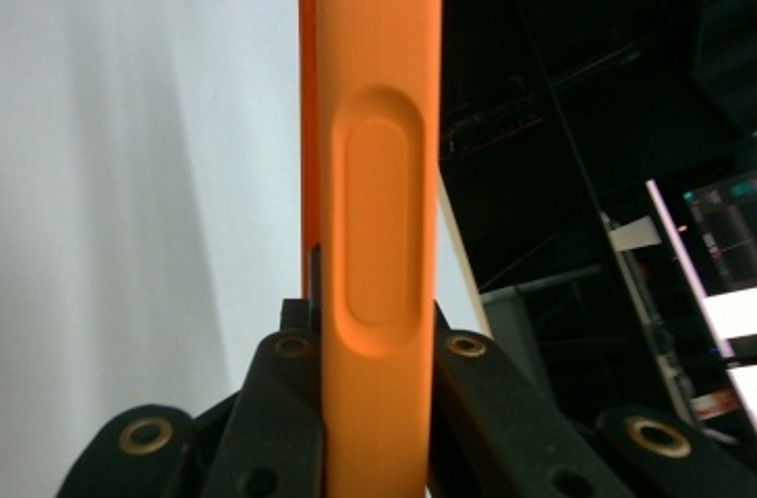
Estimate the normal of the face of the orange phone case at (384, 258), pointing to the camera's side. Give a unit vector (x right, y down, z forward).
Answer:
[0.14, 0.21, -0.97]
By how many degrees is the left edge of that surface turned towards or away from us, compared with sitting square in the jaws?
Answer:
0 deg
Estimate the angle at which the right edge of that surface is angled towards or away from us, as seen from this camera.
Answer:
Away from us by 9 deg
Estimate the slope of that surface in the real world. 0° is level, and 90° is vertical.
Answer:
62 deg
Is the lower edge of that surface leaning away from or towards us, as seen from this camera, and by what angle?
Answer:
Away from us by 13 deg
